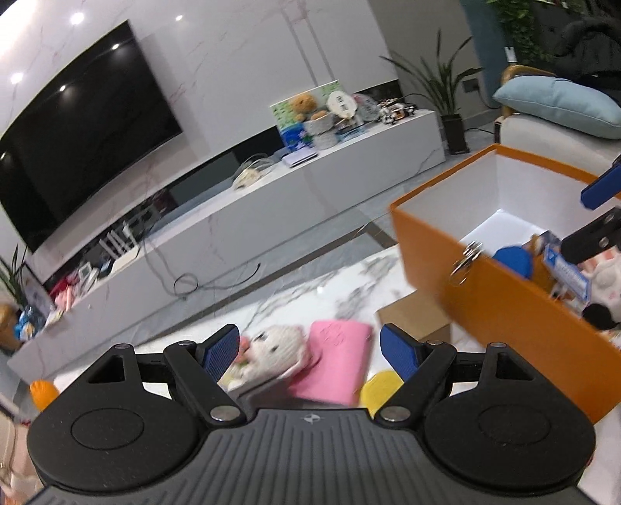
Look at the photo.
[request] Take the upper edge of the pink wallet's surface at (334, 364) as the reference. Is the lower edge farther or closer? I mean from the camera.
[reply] closer
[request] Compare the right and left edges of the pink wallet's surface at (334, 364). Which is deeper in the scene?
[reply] left
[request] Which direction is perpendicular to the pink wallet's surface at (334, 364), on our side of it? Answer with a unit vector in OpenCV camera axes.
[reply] (-0.34, -0.77, -0.55)
